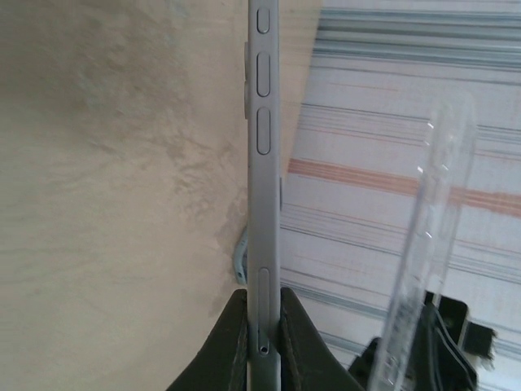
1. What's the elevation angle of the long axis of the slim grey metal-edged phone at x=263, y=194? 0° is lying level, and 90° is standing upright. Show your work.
Ends: lower x=263, y=390; upper x=263, y=0
Axis, upper to lower (right, down, forward): (0.00, 1.00, -0.03)
Up: (0.94, 0.20, -0.29)
Result: 12 deg
